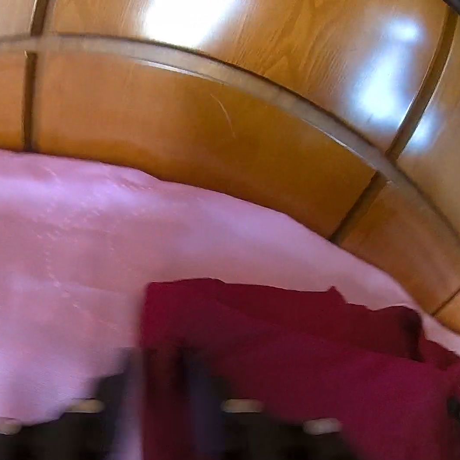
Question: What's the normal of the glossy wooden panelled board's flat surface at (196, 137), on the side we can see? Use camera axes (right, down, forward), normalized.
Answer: (0.05, 0.56, -0.82)

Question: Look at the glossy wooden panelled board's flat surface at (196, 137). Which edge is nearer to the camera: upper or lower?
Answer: Upper

